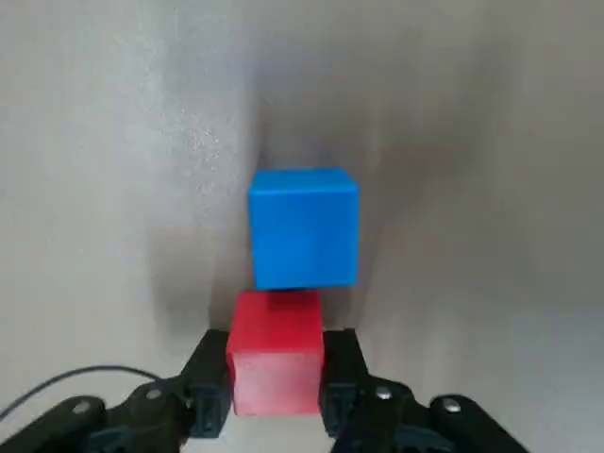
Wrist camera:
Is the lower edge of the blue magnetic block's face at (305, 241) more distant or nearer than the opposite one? More distant
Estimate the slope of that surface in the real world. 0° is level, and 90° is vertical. 1°
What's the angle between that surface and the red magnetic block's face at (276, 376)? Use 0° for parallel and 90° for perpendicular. 3°
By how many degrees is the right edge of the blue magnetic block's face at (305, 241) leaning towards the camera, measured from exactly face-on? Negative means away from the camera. -2
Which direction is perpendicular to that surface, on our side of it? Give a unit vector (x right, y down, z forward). x=0.03, y=0.30, z=-0.95
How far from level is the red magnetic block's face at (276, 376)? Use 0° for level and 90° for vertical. 3°
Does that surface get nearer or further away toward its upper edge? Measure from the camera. Nearer
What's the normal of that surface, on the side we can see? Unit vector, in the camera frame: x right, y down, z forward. x=0.01, y=0.35, z=-0.94
